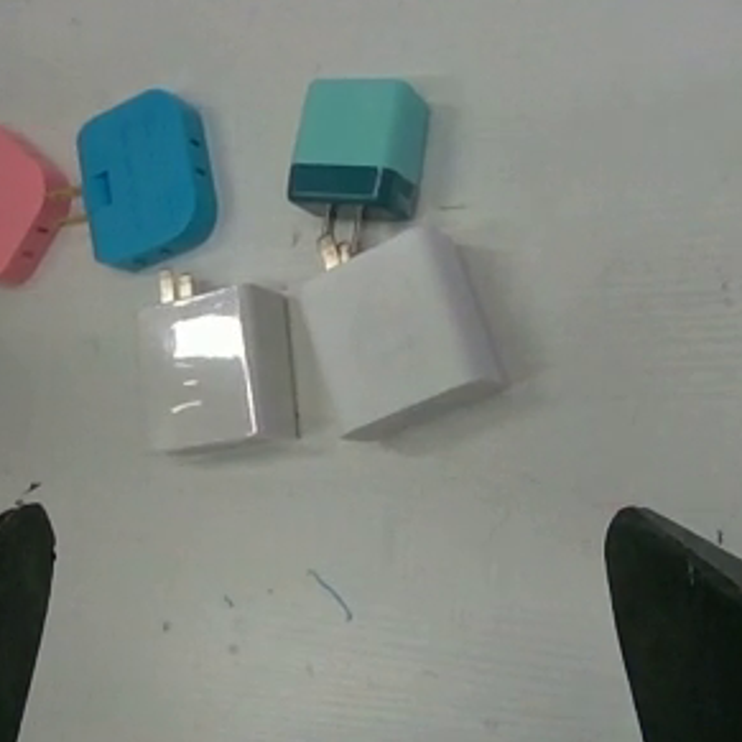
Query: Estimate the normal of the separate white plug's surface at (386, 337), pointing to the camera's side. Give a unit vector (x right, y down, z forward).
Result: [-0.44, -0.08, -0.90]
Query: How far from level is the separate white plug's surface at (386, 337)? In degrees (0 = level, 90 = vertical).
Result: 2 degrees
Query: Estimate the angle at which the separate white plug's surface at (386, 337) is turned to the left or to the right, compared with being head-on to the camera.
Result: left by 25 degrees
